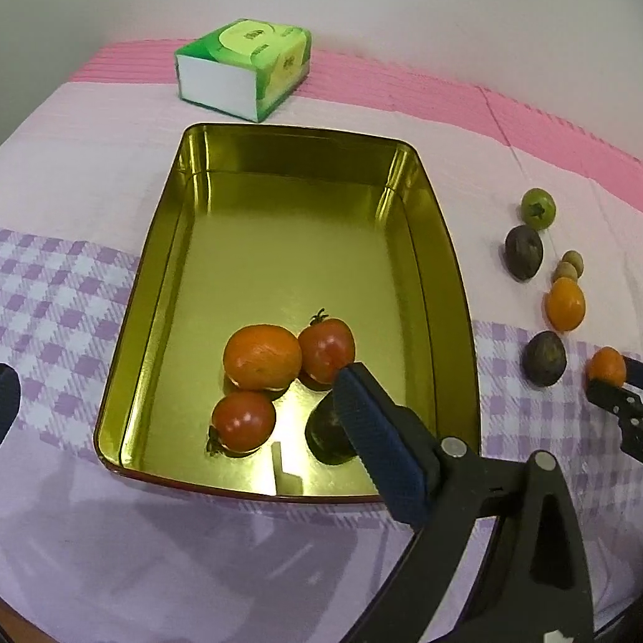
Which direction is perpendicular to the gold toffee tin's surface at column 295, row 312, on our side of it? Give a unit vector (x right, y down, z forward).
(0.21, -0.45, -0.87)

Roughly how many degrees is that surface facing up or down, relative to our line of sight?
up by 29°

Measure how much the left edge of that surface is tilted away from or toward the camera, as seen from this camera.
toward the camera by 10°

